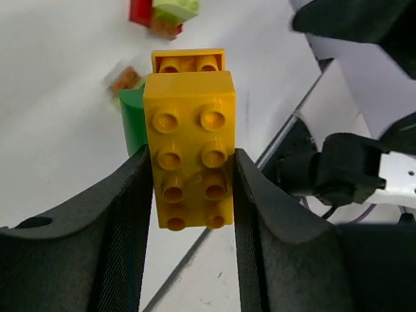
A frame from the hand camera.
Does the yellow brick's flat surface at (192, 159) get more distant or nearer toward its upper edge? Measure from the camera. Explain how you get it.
Normal (right, down, forward): x=0.04, y=0.58, z=-0.81
Result: Nearer.
